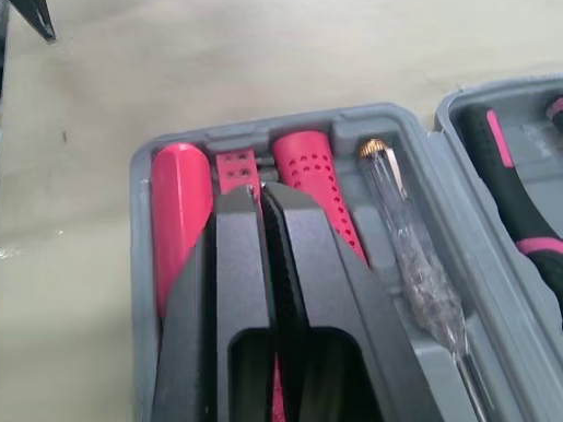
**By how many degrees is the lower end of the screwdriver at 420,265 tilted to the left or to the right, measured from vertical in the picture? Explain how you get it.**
Ends: lower 485,420; upper 368,140
Result: To the right by 23°.

